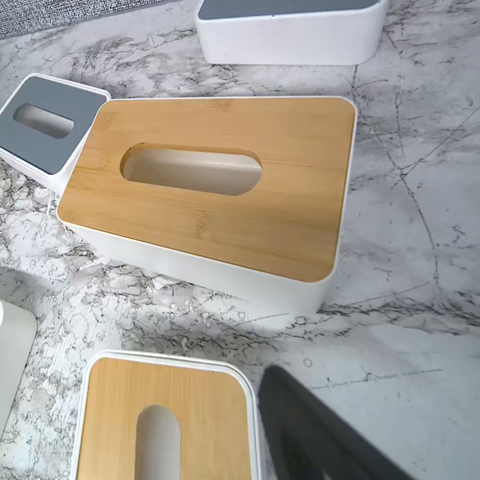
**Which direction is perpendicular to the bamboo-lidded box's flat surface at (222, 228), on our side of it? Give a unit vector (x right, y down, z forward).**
[-0.09, -0.37, -0.93]

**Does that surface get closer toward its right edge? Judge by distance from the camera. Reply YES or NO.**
YES

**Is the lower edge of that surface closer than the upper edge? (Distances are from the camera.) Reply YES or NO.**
YES

